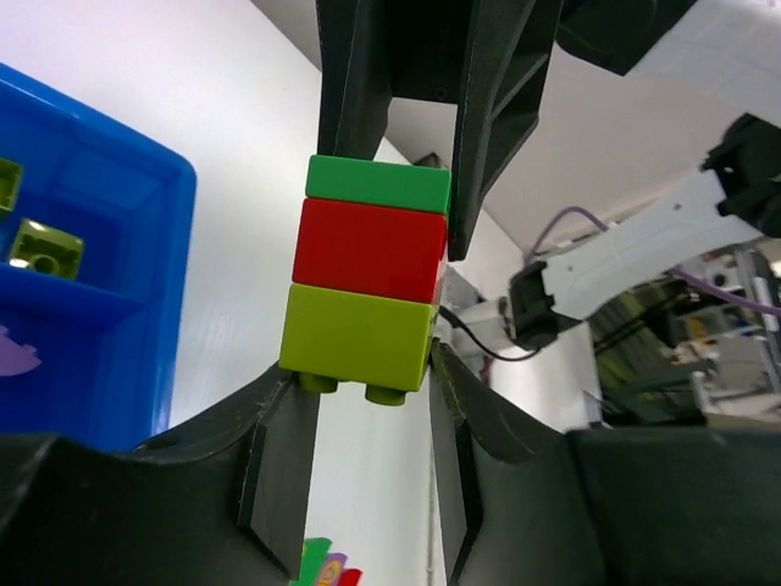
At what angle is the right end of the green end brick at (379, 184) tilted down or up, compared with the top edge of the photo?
7° down
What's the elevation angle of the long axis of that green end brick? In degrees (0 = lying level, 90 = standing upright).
49°
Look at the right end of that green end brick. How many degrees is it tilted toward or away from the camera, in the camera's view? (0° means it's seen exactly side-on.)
8° toward the camera
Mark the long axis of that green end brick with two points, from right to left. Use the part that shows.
(450, 193) and (307, 175)
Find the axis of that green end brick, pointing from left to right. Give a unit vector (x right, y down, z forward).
x=0.99, y=0.14, z=-0.08
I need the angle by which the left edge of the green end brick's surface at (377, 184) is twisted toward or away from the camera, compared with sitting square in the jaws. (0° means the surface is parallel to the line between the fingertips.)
4° away from the camera
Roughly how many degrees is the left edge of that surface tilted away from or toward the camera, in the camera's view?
6° away from the camera
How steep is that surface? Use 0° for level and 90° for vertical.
60°
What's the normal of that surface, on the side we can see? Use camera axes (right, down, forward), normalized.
x=-0.07, y=-0.04, z=-1.00
